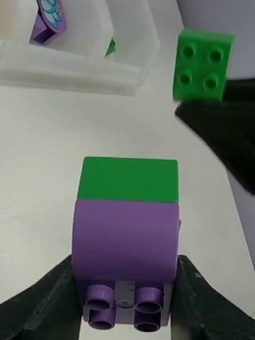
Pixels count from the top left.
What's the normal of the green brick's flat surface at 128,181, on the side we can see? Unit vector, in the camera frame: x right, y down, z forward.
x=-0.01, y=-0.69, z=-0.73
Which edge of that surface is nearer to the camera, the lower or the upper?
Lower
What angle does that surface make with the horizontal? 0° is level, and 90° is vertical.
52°
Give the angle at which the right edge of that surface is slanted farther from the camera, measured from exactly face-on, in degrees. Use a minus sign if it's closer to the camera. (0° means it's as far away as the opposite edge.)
-1
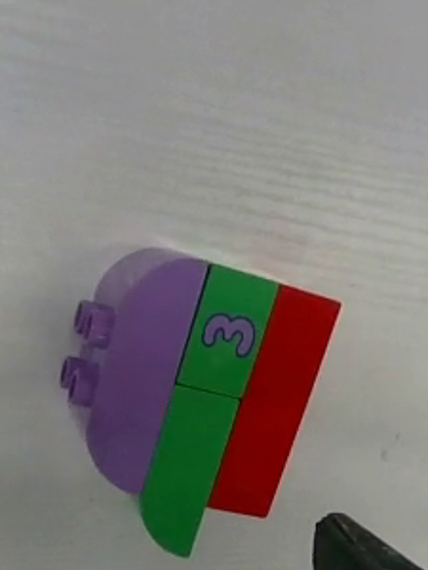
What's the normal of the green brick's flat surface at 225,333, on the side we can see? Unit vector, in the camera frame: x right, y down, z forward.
x=0.35, y=0.11, z=-0.93
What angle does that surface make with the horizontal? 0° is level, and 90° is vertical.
1°
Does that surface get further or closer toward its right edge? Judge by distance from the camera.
Further
